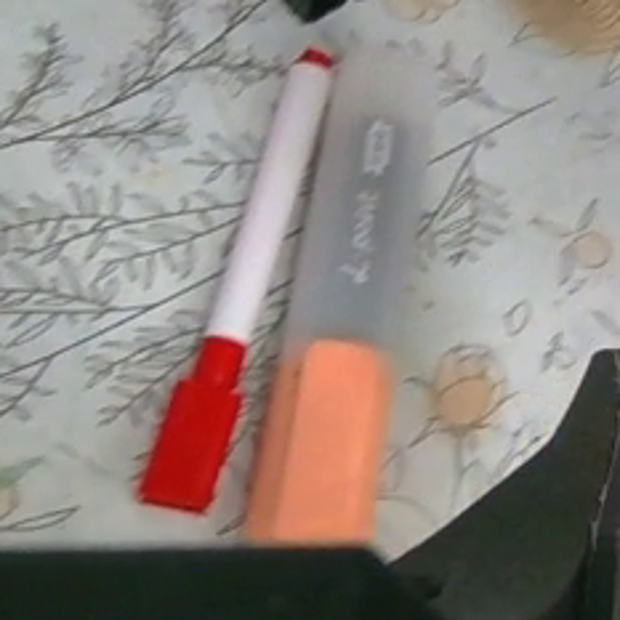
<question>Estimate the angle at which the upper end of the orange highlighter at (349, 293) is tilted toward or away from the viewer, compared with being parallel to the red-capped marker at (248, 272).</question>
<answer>away by 1°</answer>
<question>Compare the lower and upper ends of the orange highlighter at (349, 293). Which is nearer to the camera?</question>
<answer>lower</answer>
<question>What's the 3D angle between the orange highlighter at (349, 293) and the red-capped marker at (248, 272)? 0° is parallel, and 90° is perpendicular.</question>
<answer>5°</answer>
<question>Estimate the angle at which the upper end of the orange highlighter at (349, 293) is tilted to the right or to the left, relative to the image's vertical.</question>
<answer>right by 9°</answer>
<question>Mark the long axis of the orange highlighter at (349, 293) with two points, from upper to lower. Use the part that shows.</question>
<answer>(390, 51) and (308, 546)</answer>
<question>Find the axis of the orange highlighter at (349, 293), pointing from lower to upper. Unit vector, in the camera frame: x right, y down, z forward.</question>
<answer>(0.15, -0.91, 0.38)</answer>
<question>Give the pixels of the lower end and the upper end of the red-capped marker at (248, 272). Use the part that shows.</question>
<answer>(172, 507) and (321, 50)</answer>
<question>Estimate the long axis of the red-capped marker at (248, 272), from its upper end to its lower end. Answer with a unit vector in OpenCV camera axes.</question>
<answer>(-0.24, 0.90, -0.37)</answer>
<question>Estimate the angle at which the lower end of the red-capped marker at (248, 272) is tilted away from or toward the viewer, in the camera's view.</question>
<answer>toward by 23°</answer>
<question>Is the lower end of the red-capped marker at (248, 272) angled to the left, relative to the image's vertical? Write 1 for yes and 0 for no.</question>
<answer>1</answer>
